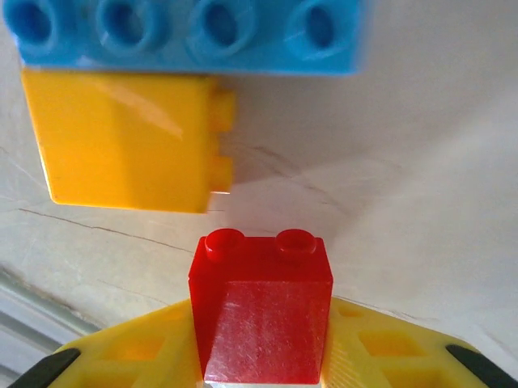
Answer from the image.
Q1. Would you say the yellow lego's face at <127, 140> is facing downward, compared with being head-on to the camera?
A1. Yep

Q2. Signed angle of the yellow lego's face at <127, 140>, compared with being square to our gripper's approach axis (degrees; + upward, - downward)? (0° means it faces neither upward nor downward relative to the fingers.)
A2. 1

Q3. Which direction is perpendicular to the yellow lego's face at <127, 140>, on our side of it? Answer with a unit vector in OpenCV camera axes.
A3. (-0.06, 0.43, -0.90)

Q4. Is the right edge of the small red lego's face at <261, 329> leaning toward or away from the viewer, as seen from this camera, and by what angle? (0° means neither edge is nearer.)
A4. Toward the viewer by 5 deg

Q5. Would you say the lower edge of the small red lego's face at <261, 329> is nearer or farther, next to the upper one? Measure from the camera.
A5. Farther

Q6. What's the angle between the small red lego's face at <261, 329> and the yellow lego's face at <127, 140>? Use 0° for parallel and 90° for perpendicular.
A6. 0 deg

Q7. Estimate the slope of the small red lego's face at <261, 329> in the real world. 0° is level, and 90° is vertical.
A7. 1 deg

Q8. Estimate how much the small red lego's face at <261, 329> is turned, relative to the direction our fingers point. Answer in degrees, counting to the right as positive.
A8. -4

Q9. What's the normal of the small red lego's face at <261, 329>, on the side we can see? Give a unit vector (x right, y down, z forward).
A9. (-0.06, 0.42, -0.90)

